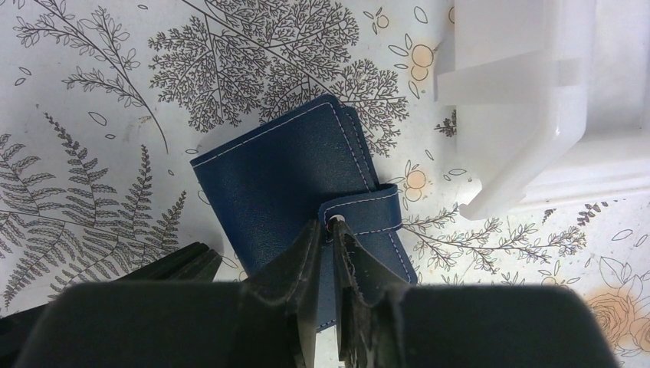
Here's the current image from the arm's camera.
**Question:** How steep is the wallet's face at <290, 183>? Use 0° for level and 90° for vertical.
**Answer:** 4°

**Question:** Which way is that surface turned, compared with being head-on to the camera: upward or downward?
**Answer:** down

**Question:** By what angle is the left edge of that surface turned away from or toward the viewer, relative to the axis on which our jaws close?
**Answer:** toward by 2°

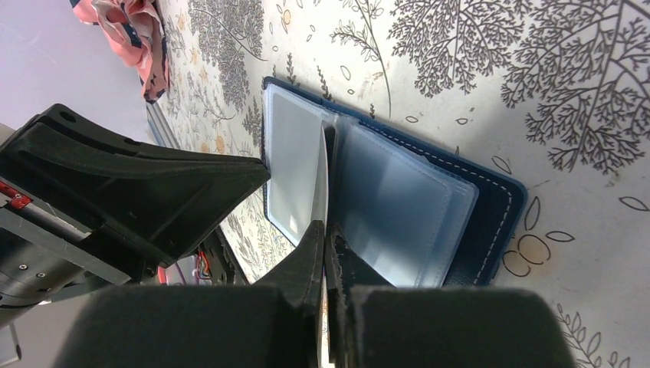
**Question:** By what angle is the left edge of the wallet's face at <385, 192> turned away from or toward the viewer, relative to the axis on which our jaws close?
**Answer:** away by 51°

